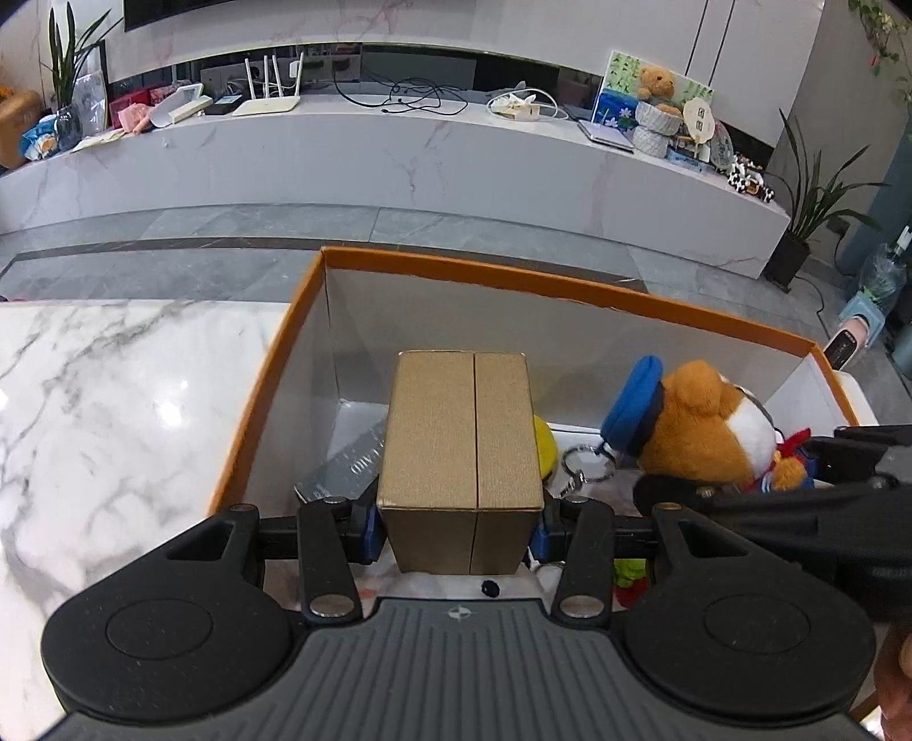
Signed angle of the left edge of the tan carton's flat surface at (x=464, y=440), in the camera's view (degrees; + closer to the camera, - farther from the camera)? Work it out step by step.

Normal (right, down, forward): x=0.00, y=-0.65, z=-0.76
Result: 1

